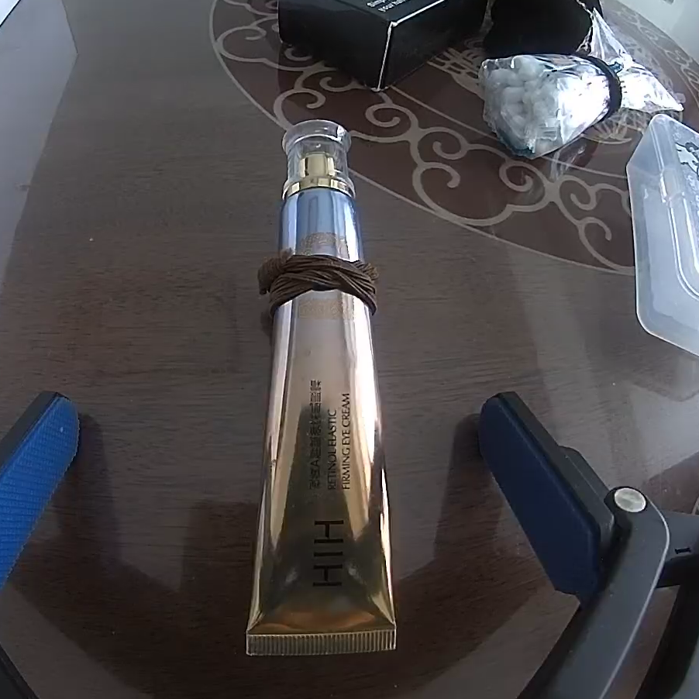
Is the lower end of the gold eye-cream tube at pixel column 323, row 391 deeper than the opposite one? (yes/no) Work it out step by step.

Ends: lower column 324, row 657; upper column 311, row 121
Axis, upper to lower (right, down, forward): x=0.06, y=0.92, z=-0.40
Result: No.

